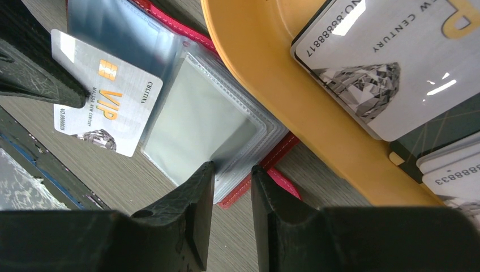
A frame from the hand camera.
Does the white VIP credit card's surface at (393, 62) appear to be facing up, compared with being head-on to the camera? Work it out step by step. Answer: Normal (right, down, forward): x=-0.45, y=0.46, z=-0.77
Result: No.
